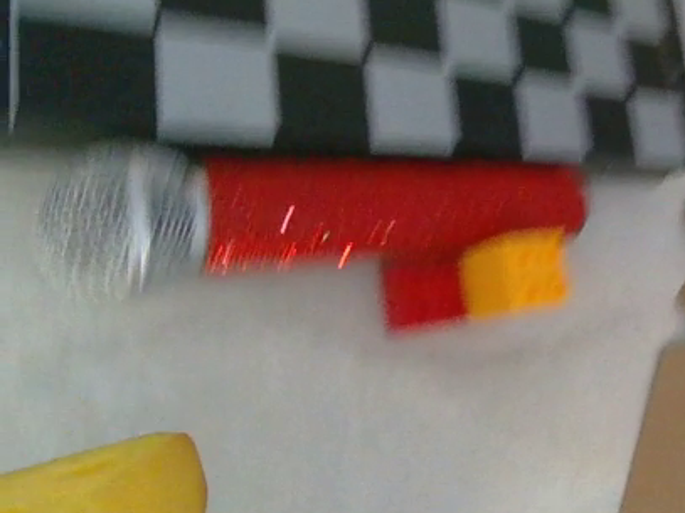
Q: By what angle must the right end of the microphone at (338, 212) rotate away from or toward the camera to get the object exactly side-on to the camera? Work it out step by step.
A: Ends: right (584, 198); left (38, 229)
Axis, left to right (right, down, forward): [0.91, -0.09, 0.40]
Result: Turn it toward the camera by 27 deg.
